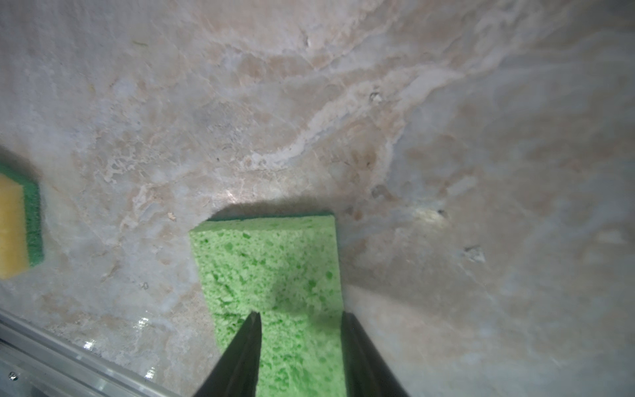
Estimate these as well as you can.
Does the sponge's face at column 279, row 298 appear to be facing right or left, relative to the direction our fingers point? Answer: left
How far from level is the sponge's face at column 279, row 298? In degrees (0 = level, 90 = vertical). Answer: 2°
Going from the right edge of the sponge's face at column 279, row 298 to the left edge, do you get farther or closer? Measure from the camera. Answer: farther
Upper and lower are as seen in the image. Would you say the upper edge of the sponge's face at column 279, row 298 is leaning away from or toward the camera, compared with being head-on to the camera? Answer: toward the camera
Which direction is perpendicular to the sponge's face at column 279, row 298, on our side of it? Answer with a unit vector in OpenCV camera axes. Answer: x=-0.14, y=0.28, z=-0.95
